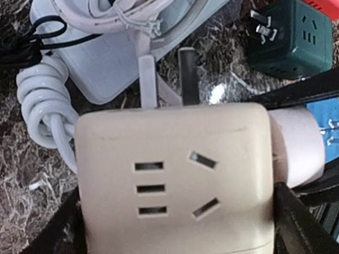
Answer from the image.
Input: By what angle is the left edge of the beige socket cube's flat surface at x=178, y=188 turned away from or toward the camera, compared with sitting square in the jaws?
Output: 5° toward
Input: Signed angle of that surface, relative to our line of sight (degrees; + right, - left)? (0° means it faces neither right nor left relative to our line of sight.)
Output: 4
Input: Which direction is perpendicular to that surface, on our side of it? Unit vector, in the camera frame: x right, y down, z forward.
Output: (0.04, 0.07, -1.00)
